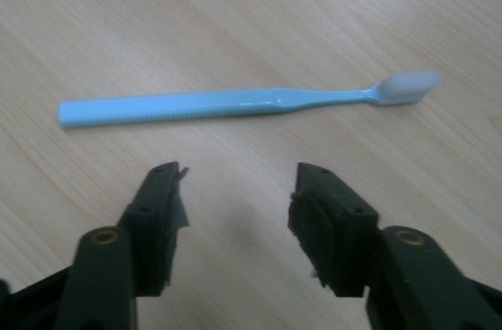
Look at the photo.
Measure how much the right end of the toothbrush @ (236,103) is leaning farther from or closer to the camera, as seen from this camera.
farther by 18 degrees
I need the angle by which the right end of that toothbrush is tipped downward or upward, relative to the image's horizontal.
up by 4 degrees
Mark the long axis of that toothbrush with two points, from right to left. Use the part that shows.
(438,90) and (57,115)
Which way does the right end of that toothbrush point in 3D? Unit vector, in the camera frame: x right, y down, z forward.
(0.96, -0.09, 0.26)
